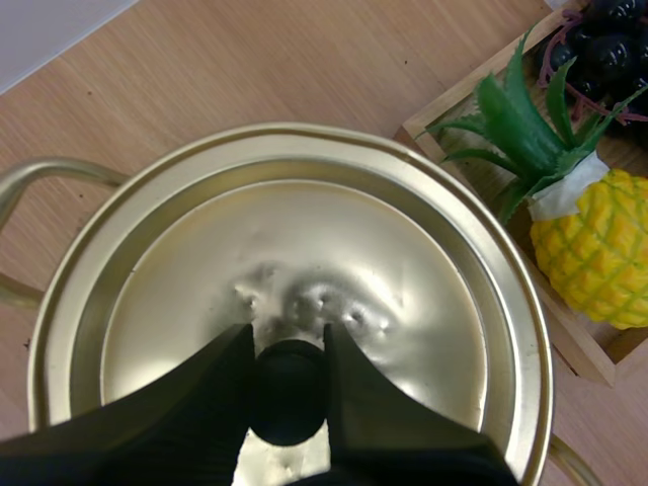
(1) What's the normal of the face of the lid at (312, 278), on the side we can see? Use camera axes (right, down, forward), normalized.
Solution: x=0.00, y=-0.04, z=-1.00
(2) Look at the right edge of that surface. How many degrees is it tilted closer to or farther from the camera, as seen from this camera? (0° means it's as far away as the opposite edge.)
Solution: closer to the camera by 2°
